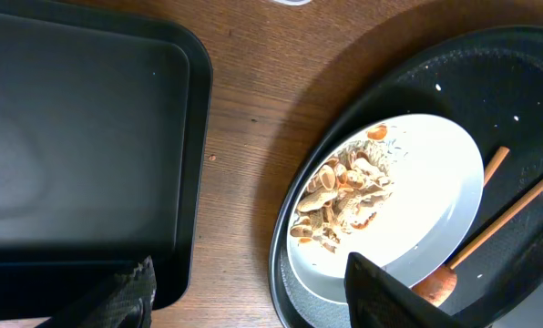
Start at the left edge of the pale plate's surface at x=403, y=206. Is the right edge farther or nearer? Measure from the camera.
farther

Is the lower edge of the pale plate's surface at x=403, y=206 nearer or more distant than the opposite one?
more distant

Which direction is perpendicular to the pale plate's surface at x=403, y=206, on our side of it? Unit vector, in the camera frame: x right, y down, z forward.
x=0.29, y=0.39, z=-0.88

